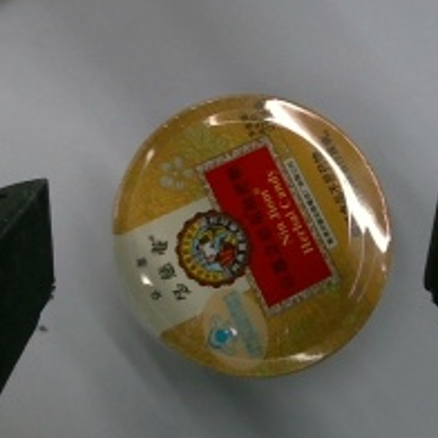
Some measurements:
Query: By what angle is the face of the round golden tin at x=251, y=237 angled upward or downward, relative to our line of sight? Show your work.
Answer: Normal (right, down, forward): x=0.13, y=-0.11, z=-0.99
Result: upward by 4 deg
